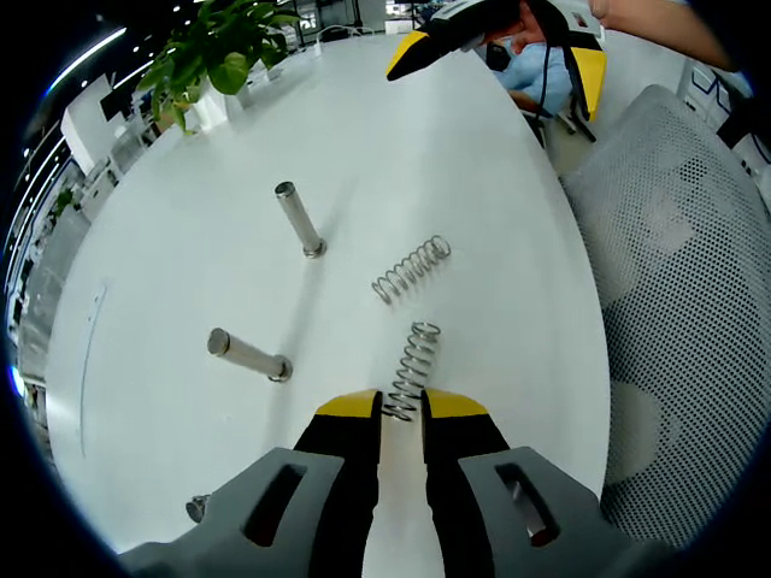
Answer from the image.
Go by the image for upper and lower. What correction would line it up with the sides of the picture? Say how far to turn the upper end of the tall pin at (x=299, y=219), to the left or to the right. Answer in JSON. {"turn": "right", "degrees": 26}
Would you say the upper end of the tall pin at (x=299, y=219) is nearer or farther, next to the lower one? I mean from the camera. Nearer.
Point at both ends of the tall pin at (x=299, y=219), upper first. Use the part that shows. (x=281, y=182) and (x=317, y=255)
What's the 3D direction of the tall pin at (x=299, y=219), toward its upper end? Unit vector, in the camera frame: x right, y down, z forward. (-0.08, -0.45, -0.89)
